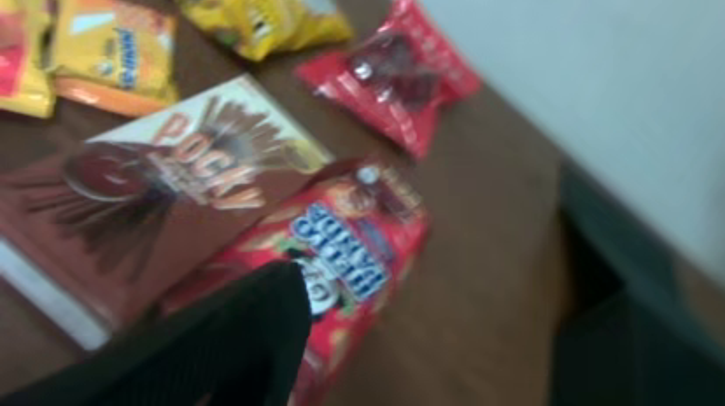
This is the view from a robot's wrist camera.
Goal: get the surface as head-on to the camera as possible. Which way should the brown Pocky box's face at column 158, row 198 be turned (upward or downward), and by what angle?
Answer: Turn it down by 31°
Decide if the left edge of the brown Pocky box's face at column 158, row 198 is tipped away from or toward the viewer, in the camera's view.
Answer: Toward
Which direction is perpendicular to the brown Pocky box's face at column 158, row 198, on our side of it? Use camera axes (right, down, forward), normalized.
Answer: [0.50, -0.49, -0.72]
